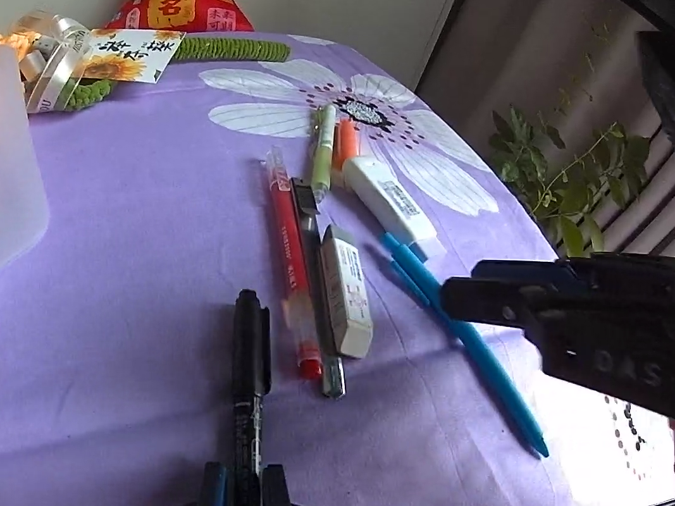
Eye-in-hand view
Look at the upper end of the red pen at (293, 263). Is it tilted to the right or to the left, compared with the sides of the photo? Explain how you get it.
Ends: upper (273, 147); lower (310, 380)
Result: to the left
